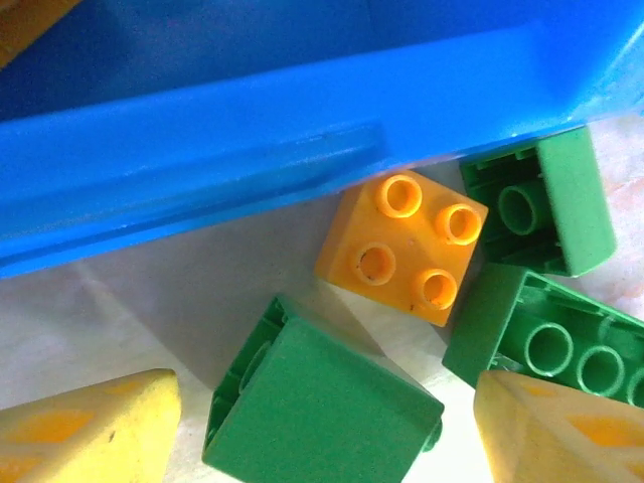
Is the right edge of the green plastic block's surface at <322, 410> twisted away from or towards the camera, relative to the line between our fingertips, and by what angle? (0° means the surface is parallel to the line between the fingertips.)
12 deg away.

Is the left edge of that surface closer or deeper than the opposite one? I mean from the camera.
Closer.

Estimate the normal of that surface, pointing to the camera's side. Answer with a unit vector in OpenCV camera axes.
[0.20, 0.02, -0.98]

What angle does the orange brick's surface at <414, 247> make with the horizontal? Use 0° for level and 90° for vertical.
0 deg.

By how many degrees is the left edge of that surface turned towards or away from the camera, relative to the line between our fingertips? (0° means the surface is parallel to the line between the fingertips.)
12 deg towards.

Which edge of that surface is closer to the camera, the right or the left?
Left.

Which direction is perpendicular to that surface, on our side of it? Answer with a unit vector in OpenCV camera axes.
[0.20, 0.05, -0.98]

